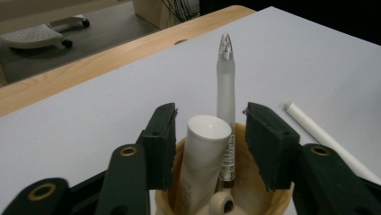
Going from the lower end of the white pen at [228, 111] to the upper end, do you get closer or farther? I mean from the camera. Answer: closer
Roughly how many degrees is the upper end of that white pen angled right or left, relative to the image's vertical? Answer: 3 deg left
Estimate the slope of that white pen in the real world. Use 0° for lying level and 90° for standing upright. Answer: 49 deg
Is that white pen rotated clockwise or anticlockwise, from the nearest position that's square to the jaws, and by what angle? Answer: 4 deg anticlockwise
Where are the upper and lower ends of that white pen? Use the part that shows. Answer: [224, 34] and [231, 190]
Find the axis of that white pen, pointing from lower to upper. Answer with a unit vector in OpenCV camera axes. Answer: [-0.07, -0.99, -0.12]
